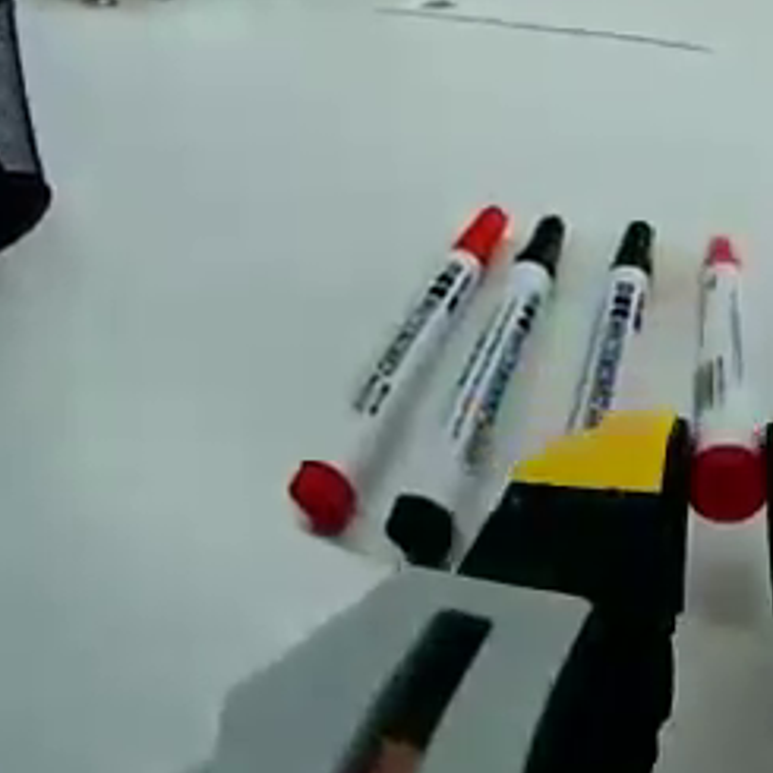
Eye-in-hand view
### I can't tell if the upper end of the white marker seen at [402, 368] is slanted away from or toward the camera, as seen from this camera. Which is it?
away

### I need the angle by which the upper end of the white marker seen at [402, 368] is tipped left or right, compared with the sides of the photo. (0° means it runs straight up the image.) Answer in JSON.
{"direction": "right", "degrees": 30}

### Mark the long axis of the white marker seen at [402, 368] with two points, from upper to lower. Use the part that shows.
[499, 208] and [312, 528]

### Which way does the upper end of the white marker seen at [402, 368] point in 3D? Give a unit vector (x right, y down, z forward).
x=0.42, y=-0.68, z=0.60

